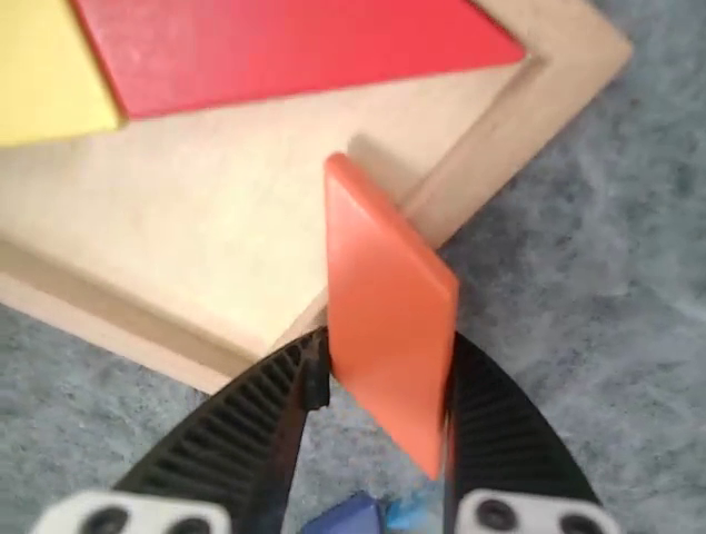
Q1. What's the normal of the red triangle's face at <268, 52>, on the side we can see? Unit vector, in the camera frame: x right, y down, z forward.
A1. [-0.05, 0.63, -0.77]

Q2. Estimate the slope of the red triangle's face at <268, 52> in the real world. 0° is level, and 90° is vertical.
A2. 3°.

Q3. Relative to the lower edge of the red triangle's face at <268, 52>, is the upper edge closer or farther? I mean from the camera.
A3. Closer.

